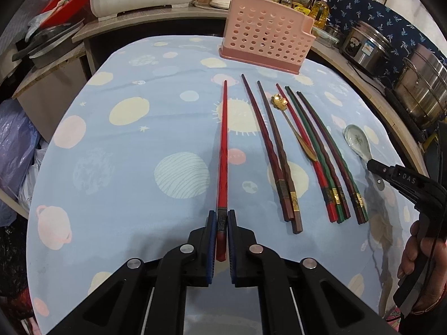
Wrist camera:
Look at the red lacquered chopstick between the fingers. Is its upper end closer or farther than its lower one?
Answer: farther
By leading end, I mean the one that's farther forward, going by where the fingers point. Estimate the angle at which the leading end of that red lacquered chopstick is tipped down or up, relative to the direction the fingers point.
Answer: 40° up
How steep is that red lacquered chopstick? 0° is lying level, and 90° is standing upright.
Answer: 4°
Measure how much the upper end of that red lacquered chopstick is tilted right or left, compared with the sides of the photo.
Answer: 1° right
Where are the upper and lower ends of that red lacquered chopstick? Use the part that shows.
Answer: column 225, row 80 and column 220, row 261
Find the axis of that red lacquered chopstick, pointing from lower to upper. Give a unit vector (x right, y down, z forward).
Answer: (0.02, -0.81, 0.58)
